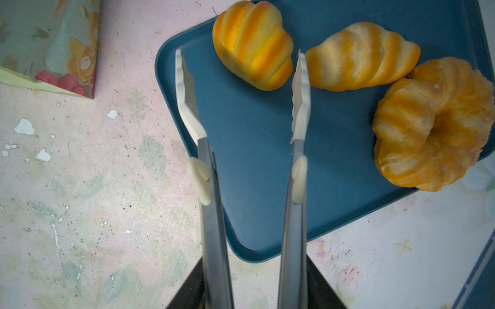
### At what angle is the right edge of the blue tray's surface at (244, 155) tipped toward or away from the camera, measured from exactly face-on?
0 deg

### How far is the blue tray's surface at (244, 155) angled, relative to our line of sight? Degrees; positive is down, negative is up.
5

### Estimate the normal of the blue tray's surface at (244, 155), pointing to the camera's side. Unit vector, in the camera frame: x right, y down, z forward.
x=0.01, y=0.08, z=-1.00

